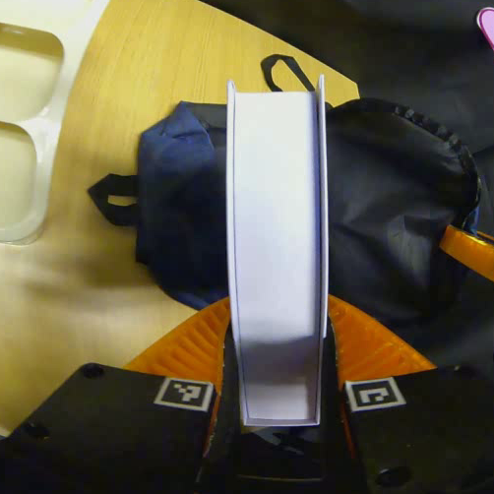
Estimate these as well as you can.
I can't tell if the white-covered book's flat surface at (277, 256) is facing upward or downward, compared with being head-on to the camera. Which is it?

Down.

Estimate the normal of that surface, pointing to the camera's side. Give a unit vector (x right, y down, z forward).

(-0.09, 0.17, -0.98)

